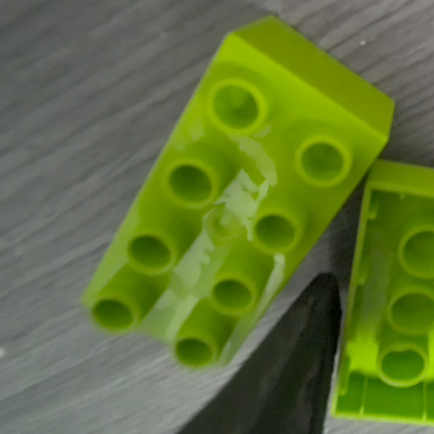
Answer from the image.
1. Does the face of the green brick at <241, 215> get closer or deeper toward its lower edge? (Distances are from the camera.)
Deeper.
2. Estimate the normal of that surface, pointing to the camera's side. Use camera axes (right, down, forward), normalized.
[-0.40, 0.54, -0.74]
